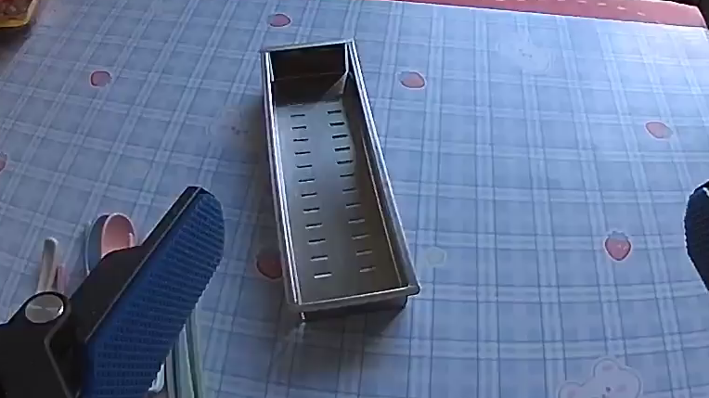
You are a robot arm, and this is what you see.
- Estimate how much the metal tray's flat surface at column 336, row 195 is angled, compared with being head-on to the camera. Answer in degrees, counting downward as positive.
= -34
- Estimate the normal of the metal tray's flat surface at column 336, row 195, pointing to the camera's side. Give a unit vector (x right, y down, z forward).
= [-0.02, -0.55, -0.84]
